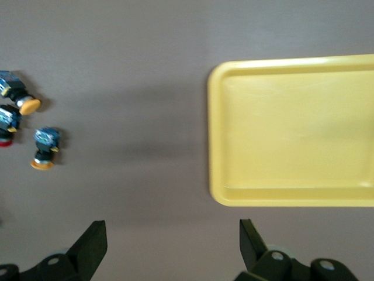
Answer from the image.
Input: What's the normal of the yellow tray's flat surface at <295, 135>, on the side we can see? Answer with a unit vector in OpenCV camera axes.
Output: (-0.09, 0.30, -0.95)
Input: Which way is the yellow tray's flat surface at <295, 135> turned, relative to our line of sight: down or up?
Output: Down.
